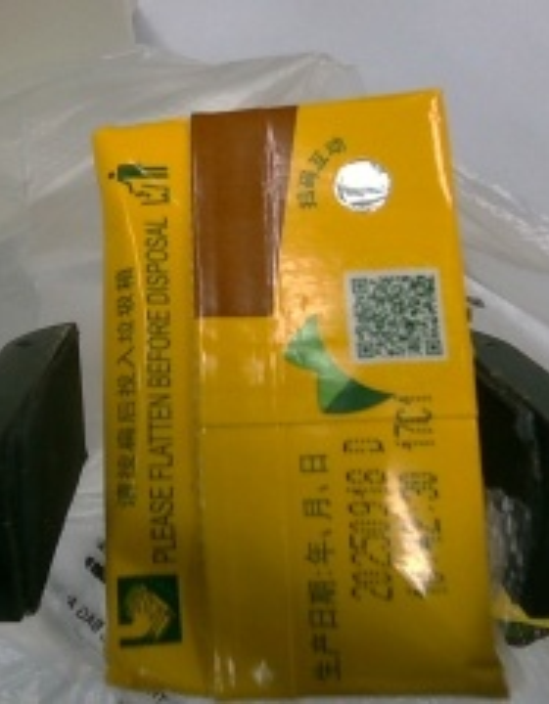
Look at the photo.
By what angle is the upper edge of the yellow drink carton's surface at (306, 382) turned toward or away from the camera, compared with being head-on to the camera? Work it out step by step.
Normal (right, down, forward): [0.02, -0.19, -0.98]
Result: away by 8 degrees
